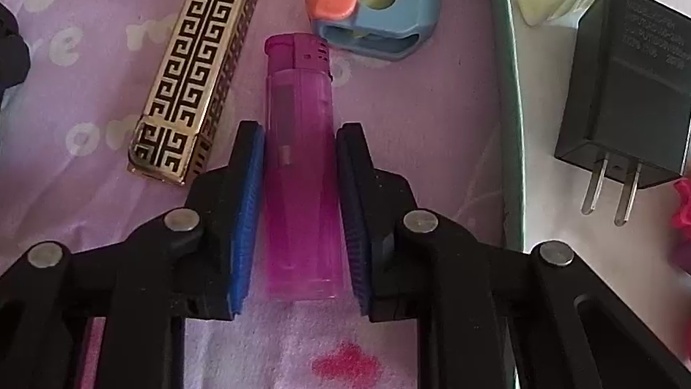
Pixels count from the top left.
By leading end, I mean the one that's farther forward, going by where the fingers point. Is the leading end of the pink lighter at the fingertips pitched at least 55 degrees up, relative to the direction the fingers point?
No
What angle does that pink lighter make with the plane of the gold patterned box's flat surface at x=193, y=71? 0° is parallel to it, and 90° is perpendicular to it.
7 degrees
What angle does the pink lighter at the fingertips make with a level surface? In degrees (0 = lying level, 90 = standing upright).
5 degrees
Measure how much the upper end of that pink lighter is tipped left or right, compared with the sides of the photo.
1 degree left
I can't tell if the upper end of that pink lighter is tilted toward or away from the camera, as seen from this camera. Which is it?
Away
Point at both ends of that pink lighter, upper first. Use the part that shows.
x=298, y=33 and x=302, y=300
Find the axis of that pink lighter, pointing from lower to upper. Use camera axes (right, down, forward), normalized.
(-0.06, -0.97, 0.24)
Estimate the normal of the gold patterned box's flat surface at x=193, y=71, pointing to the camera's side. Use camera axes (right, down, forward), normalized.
(0.02, -0.12, -0.99)
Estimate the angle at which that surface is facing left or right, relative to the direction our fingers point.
8 degrees left
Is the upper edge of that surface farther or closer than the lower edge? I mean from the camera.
Farther
